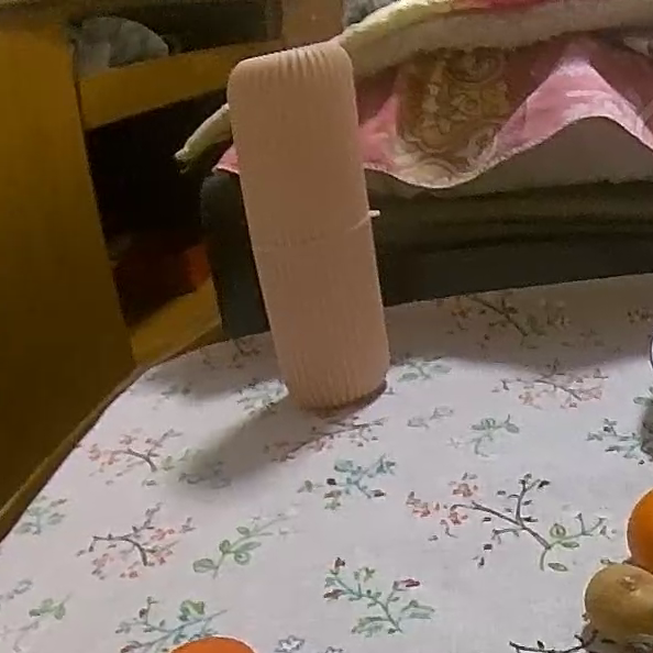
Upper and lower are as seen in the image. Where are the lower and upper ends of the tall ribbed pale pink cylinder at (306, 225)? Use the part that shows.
(340, 409) and (283, 44)
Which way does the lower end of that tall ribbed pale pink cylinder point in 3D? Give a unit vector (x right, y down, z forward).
x=0.20, y=0.92, z=0.35
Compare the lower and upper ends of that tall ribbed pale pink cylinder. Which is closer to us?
upper
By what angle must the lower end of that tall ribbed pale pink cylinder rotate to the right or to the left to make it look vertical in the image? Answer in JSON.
{"turn": "left", "degrees": 9}
